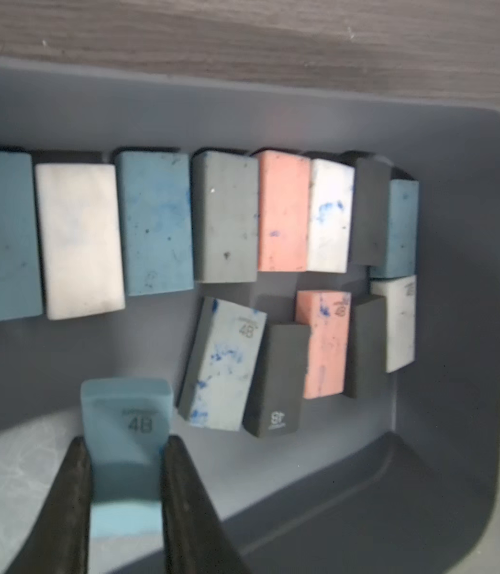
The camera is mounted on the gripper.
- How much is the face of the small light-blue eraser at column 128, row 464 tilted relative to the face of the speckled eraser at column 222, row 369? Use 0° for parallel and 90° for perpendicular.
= 20 degrees.
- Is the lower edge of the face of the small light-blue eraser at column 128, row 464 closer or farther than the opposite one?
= Farther.
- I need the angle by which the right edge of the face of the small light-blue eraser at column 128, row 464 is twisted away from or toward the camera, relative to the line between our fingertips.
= Away by 3 degrees.
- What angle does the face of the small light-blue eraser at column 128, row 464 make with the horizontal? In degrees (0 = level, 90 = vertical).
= 20 degrees.
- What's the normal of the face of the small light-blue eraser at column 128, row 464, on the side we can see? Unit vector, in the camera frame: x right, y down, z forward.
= x=0.41, y=0.22, z=-0.89
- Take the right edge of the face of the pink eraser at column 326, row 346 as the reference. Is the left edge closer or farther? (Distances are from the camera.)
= Closer.
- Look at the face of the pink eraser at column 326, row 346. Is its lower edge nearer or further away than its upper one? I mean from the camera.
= Further away.
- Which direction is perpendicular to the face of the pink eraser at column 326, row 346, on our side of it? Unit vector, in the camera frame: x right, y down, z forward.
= x=0.69, y=0.11, z=-0.72
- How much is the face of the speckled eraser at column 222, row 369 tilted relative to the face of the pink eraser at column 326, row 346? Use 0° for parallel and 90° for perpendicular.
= 1 degree.
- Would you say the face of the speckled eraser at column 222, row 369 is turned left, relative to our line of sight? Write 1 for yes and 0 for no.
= 0
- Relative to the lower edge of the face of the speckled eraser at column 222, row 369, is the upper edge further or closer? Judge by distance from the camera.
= Closer.
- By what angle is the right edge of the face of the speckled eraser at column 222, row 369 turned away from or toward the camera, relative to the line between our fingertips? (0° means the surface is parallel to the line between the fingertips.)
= Away by 22 degrees.
